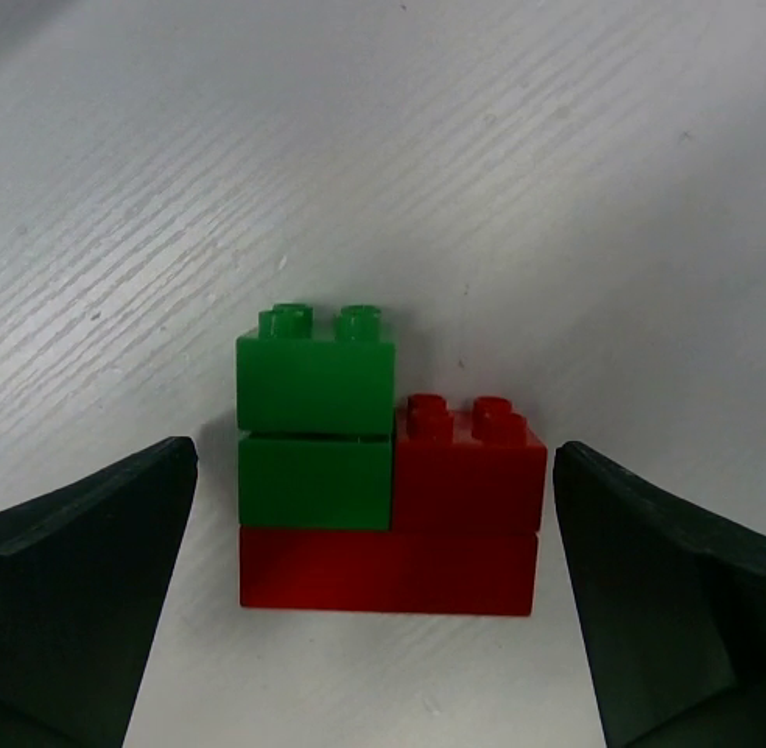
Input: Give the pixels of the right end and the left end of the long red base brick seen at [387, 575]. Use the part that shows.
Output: [537, 578] and [236, 570]
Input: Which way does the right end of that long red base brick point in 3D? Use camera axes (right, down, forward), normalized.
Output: [1.00, 0.03, 0.01]
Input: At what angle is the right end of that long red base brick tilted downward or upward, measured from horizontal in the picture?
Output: 1 degree down
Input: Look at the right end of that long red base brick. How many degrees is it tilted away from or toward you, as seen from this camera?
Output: 2 degrees away
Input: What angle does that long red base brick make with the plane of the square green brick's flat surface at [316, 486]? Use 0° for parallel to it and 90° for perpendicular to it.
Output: 0 degrees
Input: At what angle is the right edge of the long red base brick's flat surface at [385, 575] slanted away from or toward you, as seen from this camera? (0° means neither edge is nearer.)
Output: 1 degree away
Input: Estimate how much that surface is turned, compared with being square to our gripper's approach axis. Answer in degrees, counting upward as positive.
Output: 39
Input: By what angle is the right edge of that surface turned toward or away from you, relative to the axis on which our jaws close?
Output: 1 degree away
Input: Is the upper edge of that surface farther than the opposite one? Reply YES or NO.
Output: NO
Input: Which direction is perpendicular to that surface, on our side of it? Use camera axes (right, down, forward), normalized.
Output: [0.00, 0.18, -0.98]
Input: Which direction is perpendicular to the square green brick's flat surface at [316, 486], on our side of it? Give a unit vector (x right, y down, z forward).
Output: [0.00, 0.18, -0.98]
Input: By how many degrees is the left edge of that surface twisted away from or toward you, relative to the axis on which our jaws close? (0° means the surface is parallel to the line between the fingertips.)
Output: 1 degree toward
